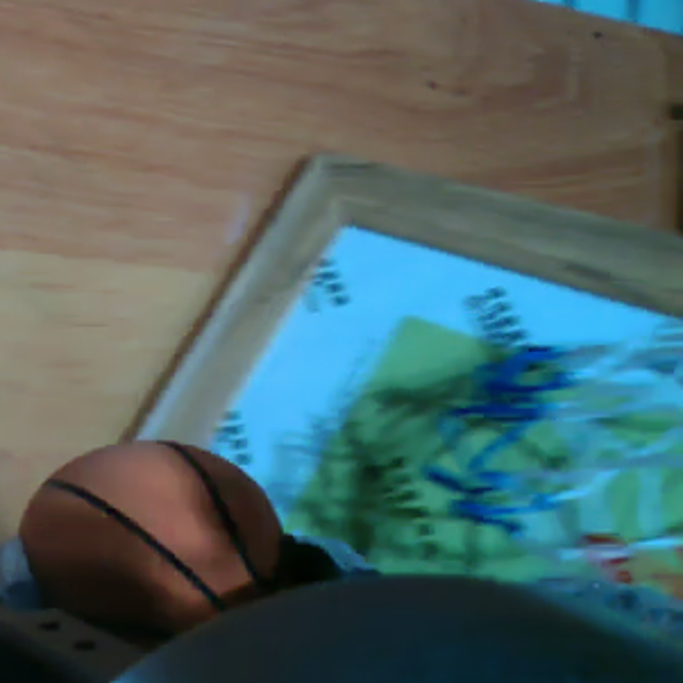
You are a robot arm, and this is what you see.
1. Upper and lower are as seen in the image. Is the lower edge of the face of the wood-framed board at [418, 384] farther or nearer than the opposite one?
nearer
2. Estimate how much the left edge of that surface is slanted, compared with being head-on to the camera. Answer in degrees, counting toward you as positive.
-6
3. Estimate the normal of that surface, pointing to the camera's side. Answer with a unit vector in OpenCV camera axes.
x=-0.16, y=-0.46, z=-0.87
